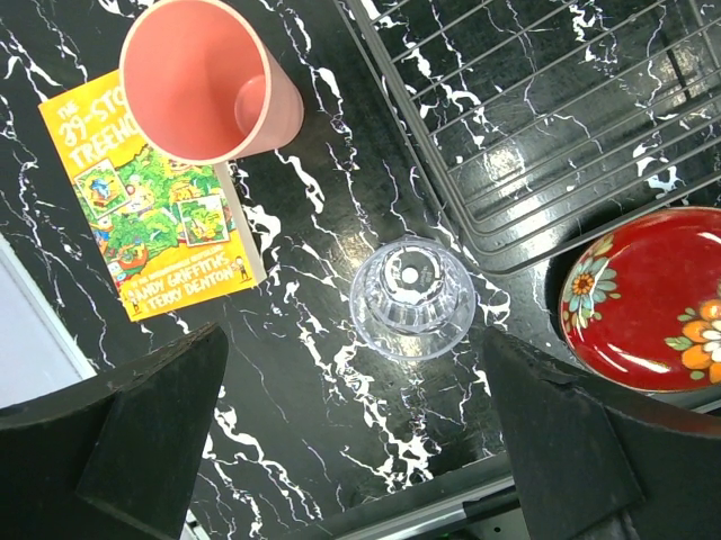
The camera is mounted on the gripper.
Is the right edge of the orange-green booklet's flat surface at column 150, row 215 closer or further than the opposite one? Closer.
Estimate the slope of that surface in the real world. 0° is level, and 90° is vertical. 1°.
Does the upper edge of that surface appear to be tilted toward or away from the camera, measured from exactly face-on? Toward.
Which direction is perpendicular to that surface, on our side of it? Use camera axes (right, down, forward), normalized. (-0.14, 0.23, -0.96)
